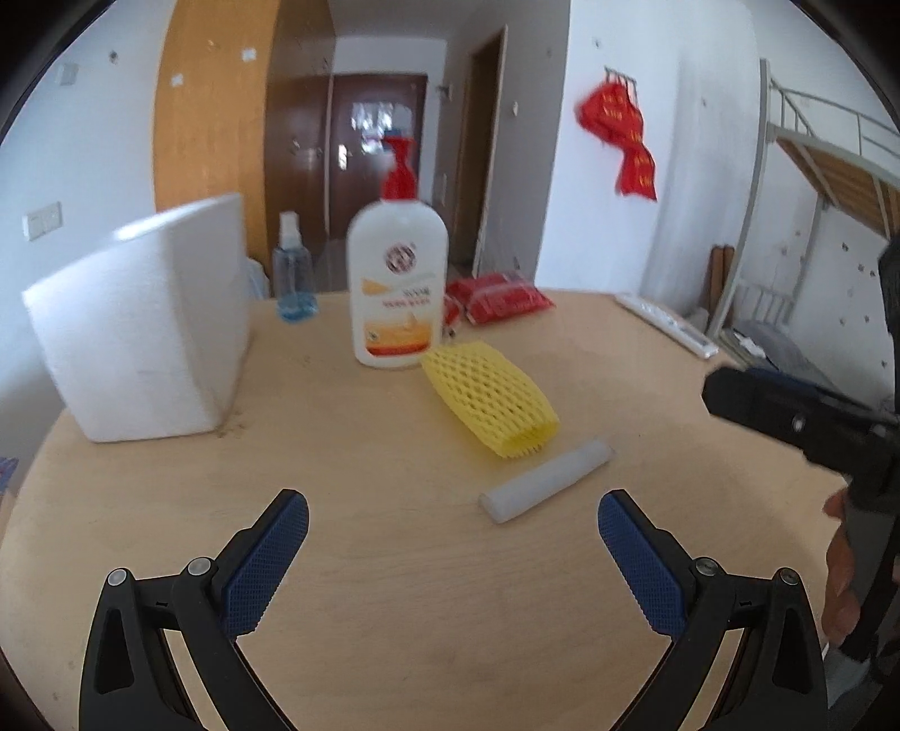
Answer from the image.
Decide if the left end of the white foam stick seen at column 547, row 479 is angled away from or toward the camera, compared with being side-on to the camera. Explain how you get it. Ends: left column 484, row 513; right column 608, row 442
Axis, right to left (right, down, forward): [-0.85, 0.23, -0.46]
Result: Toward.
